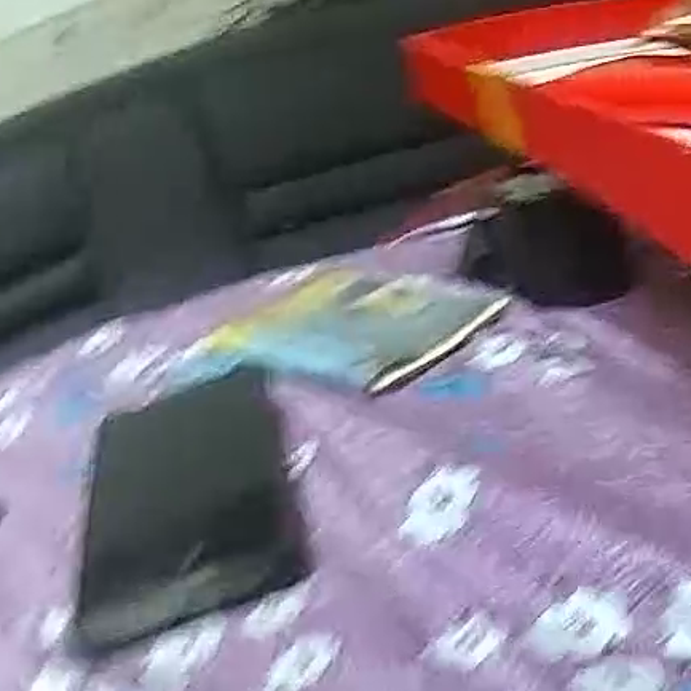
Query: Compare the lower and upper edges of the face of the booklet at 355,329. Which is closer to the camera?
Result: Lower.
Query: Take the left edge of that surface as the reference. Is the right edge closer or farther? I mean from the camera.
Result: Closer.
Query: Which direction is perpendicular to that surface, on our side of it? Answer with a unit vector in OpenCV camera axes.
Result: (-0.21, -0.88, -0.42)
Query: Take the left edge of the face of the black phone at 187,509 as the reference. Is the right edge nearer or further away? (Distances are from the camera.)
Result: Nearer.
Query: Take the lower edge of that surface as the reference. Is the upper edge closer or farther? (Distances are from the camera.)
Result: Farther.
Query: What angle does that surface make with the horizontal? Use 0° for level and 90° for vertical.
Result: 0 deg.
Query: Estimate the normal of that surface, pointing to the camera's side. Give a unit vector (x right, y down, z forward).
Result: (-0.24, -0.89, -0.39)
